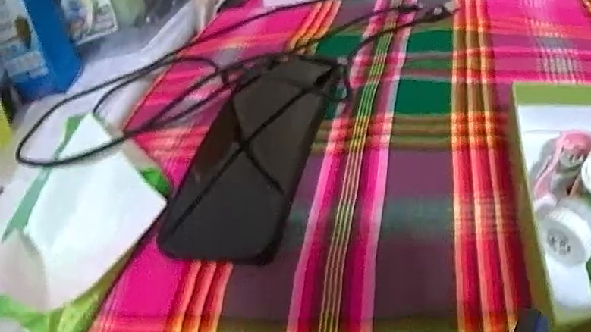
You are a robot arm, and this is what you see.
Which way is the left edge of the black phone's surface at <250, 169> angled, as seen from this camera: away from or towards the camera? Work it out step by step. Normal (right, down, forward): x=-0.25, y=-0.73, z=-0.64
Result: Away.
